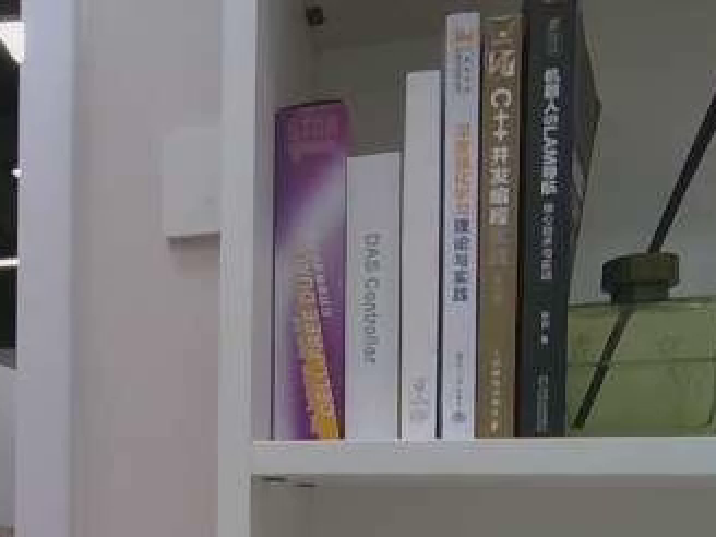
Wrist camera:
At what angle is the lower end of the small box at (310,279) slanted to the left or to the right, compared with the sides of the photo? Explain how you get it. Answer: Ends: lower (307,439); upper (313,103)
Result: 1° left
